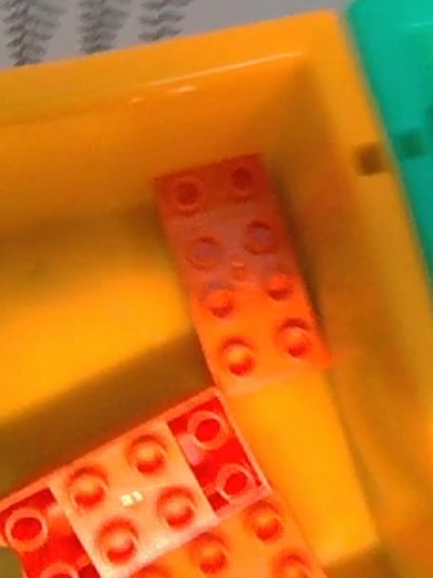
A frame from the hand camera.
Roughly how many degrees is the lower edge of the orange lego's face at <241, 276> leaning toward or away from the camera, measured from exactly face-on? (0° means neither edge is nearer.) 6 degrees toward the camera.
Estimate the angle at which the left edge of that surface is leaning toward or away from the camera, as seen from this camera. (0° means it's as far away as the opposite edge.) 3 degrees toward the camera.
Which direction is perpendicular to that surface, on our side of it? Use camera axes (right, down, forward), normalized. (0.03, -0.09, -1.00)
